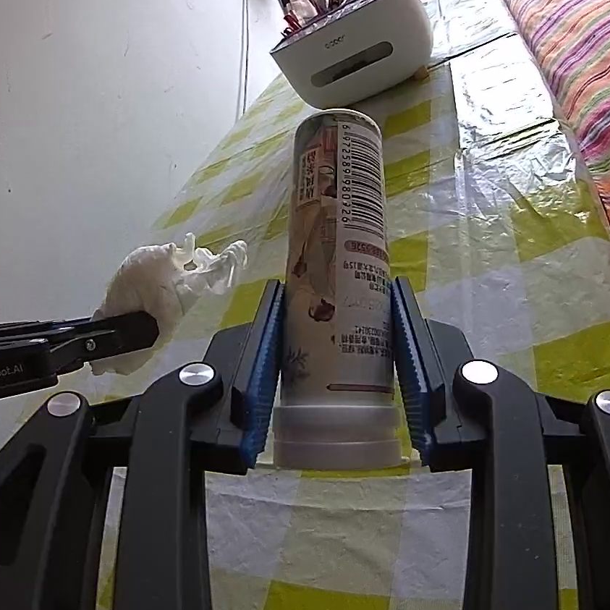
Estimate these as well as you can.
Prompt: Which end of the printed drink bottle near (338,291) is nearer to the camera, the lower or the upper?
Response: Lower

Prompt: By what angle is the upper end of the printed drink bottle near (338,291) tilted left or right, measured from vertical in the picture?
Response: 1 degree right

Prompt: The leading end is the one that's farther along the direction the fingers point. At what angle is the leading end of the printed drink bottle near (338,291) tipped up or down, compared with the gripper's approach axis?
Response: 42 degrees up

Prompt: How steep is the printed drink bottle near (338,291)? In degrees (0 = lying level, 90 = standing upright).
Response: 24 degrees

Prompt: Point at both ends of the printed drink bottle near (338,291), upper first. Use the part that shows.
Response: (342,109) and (334,471)

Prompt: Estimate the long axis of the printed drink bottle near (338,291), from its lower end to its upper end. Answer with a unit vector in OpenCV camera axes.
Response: x=0.05, y=-0.95, z=0.29

